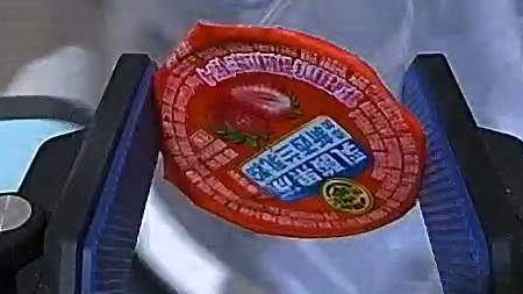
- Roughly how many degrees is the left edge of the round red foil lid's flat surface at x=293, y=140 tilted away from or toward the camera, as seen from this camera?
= 14° away.
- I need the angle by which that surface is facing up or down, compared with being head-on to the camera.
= 41° down.
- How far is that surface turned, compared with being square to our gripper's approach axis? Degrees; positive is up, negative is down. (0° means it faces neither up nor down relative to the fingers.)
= -7
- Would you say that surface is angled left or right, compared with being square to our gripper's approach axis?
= Left.
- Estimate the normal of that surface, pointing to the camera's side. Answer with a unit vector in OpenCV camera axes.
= (-0.22, 0.65, -0.72)
